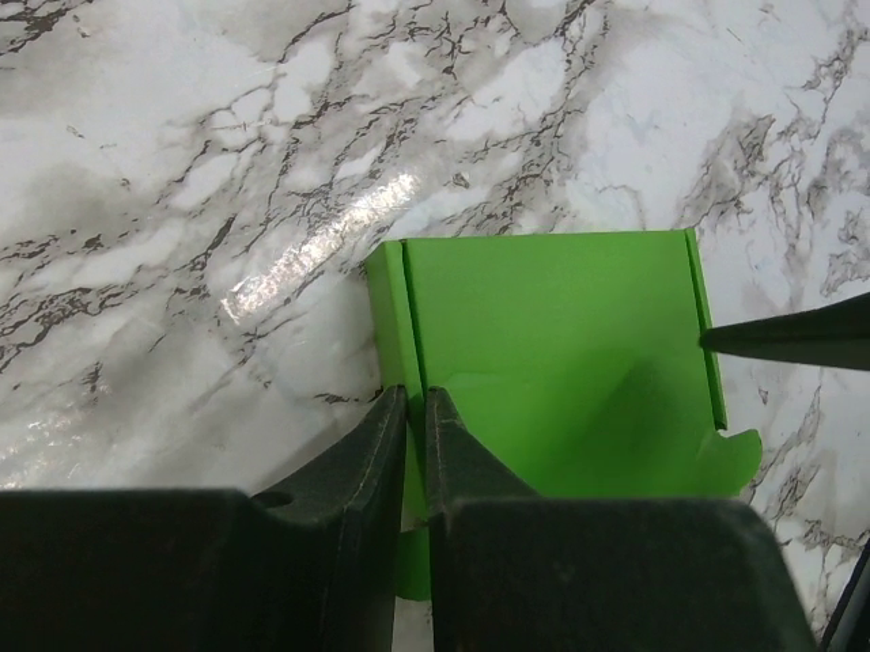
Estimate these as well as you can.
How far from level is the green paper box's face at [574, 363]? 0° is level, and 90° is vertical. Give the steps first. Normal (right, down, forward): x=0.40, y=-0.13, z=-0.91
Up: x=0.43, y=-0.13, z=-0.89
Result: 1°.
